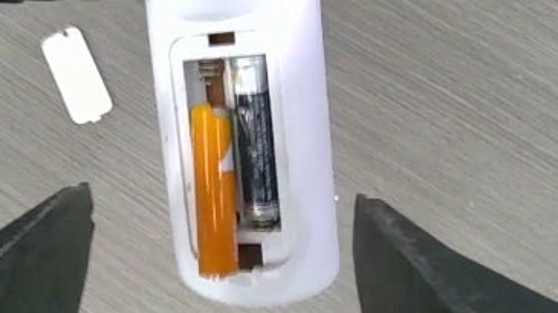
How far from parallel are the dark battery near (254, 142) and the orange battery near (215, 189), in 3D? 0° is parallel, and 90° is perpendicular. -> 6 degrees
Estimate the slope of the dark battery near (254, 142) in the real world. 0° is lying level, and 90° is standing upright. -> 14 degrees
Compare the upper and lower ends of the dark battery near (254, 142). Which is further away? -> The lower end
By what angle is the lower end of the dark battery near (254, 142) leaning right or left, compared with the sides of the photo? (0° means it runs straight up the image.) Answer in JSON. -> {"direction": "right", "degrees": 6}
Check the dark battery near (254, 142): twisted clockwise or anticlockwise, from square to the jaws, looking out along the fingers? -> Anticlockwise
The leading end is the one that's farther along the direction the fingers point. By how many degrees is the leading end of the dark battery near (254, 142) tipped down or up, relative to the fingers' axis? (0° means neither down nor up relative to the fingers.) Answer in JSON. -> {"direction": "up", "degrees": 51}
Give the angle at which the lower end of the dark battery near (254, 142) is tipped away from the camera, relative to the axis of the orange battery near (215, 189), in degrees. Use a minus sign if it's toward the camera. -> 4
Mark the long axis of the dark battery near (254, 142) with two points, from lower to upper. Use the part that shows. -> (263, 228) and (245, 57)
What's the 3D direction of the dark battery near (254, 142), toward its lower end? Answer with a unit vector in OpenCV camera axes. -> x=0.10, y=0.97, z=0.24
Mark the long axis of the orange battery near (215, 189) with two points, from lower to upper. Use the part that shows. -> (217, 277) and (212, 104)
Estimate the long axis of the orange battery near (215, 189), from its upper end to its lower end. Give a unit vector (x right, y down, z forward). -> x=0.01, y=0.98, z=0.18
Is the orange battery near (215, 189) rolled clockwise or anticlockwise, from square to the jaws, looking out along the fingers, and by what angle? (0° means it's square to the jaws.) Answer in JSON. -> {"direction": "anticlockwise", "degrees": 2}
